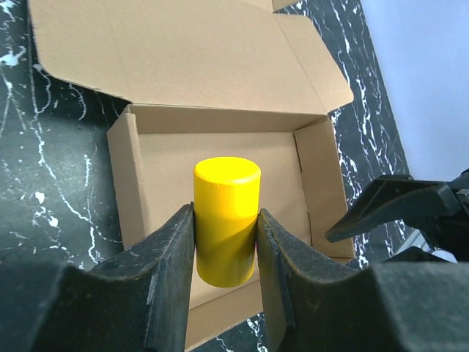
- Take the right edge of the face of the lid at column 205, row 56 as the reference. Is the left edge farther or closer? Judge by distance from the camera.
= Closer.
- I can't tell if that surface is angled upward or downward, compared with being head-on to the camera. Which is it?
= Up.
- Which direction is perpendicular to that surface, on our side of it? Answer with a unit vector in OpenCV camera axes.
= (0.53, -0.43, -0.73)
